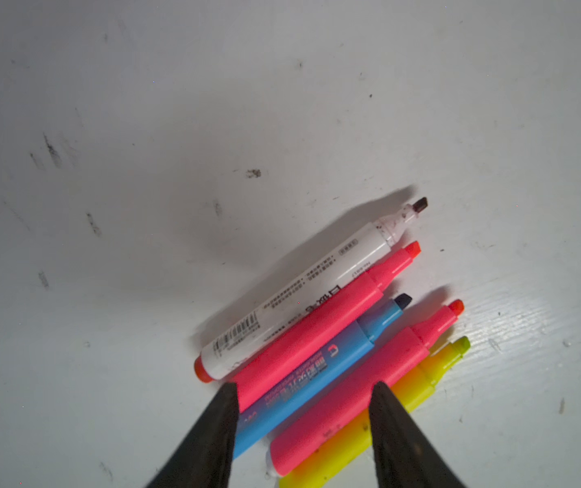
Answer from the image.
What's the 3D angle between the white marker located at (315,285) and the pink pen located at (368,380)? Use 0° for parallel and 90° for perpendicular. 5 degrees
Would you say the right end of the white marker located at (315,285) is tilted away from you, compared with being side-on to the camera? No
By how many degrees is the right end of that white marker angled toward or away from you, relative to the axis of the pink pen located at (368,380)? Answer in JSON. {"direction": "away", "degrees": 3}
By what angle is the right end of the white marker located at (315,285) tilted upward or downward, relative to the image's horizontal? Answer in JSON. {"direction": "up", "degrees": 38}
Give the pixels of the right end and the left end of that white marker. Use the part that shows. (426,199) and (198,377)
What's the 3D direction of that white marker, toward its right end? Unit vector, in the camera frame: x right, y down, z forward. [0.79, -0.59, -0.13]
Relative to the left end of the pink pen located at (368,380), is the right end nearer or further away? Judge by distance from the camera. Nearer
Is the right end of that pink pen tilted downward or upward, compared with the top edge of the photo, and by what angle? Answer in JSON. {"direction": "up", "degrees": 40}
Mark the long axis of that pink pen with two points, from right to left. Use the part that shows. (462,302) and (266,464)
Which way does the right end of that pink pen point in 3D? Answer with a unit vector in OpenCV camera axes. [0.74, -0.66, -0.16]
